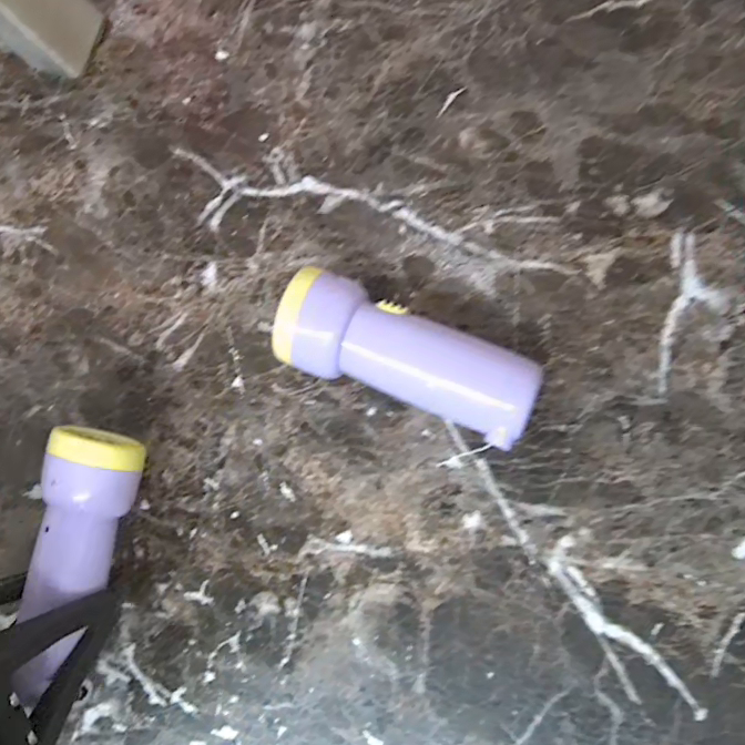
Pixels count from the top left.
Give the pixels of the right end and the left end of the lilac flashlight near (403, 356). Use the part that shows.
(532, 411) and (279, 303)

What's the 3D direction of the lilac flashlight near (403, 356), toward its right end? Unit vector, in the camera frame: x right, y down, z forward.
[0.91, 0.37, -0.18]

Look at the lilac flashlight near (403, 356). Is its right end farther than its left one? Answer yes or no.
No.

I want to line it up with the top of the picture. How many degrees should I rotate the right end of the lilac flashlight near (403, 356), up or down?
Turn it 23 degrees up.

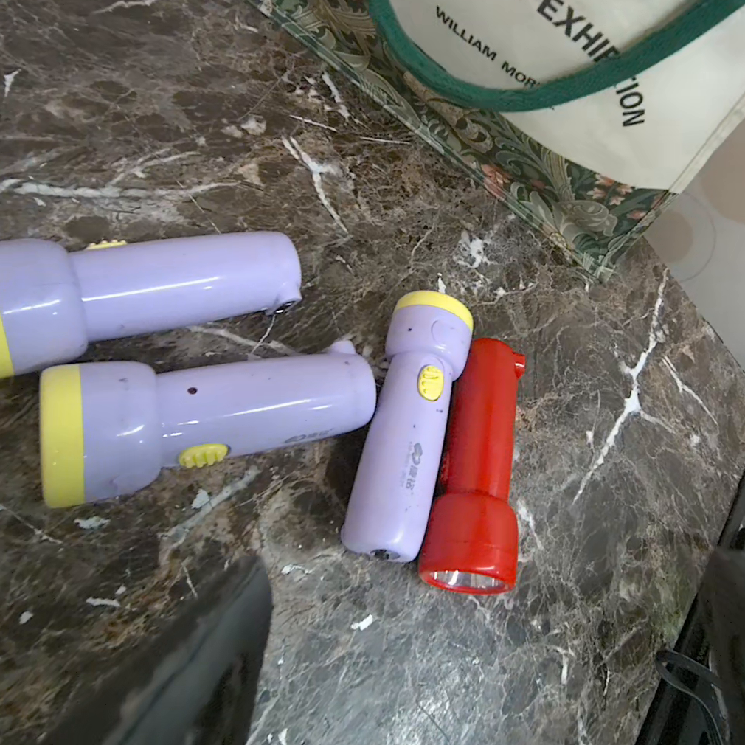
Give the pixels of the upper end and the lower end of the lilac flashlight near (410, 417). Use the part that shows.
(436, 292) and (381, 559)

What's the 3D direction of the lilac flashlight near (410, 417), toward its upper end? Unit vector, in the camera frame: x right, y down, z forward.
[0.23, -0.89, 0.40]

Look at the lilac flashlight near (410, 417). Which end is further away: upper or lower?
The upper end.

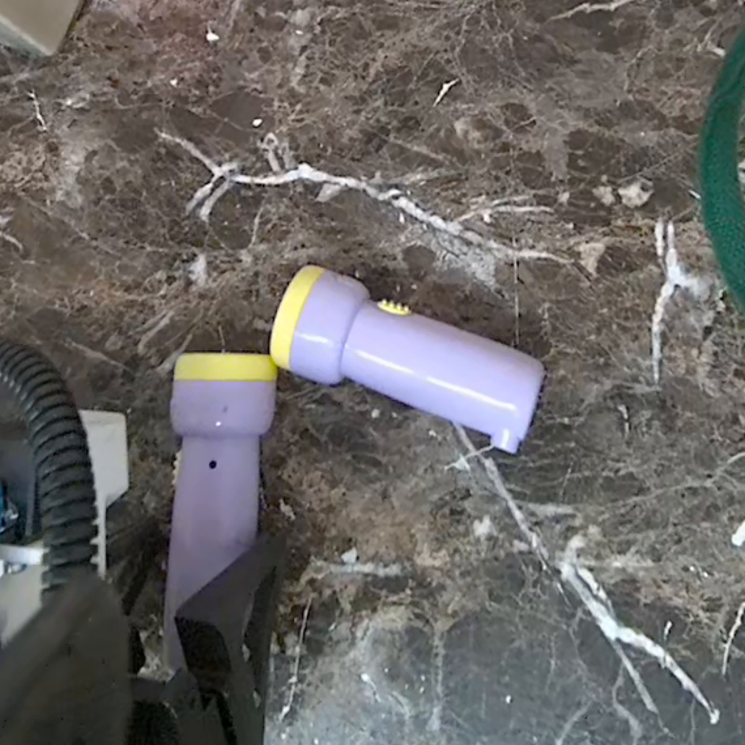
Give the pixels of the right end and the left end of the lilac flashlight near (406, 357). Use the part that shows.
(535, 406) and (278, 308)

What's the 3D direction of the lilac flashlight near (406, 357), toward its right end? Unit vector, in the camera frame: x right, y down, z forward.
[0.93, 0.34, -0.15]

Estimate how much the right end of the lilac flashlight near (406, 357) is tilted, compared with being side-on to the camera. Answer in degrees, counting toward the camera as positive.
7

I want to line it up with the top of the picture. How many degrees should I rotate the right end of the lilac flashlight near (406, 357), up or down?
Turn it 21 degrees up.

